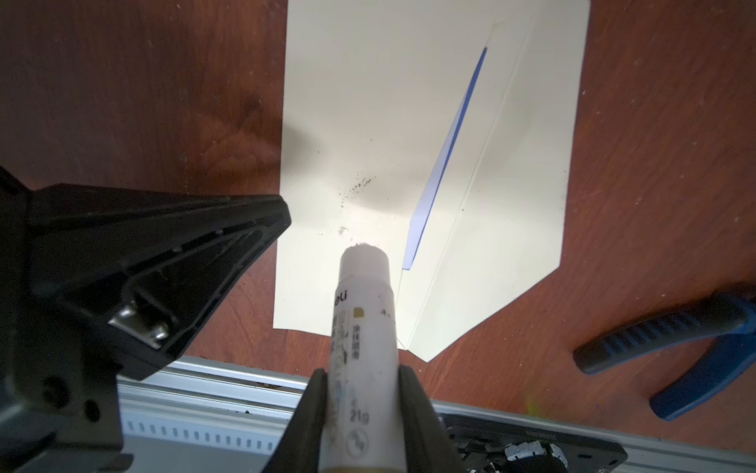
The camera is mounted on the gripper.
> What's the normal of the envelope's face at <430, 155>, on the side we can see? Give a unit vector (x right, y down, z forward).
[0.02, 0.50, -0.87]
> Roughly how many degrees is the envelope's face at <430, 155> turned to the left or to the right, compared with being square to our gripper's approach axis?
2° left
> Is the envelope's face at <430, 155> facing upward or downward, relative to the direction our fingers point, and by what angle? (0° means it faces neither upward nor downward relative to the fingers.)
2° down
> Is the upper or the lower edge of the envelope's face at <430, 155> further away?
lower
